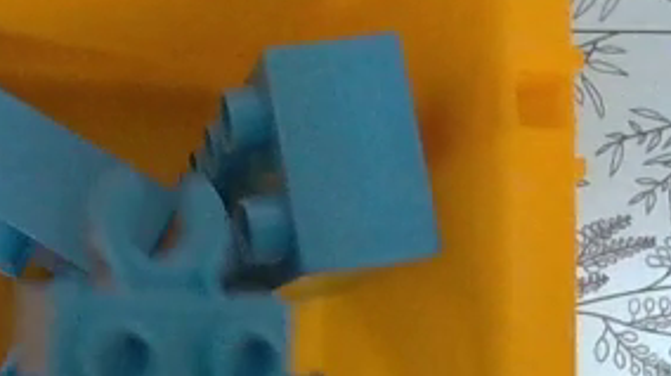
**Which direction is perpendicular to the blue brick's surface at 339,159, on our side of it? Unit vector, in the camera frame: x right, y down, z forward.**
[0.23, -0.17, -0.96]

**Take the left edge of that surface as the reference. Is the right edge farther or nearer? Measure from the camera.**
farther

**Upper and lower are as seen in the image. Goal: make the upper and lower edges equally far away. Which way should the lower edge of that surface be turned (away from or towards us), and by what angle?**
turn it 12° away from us

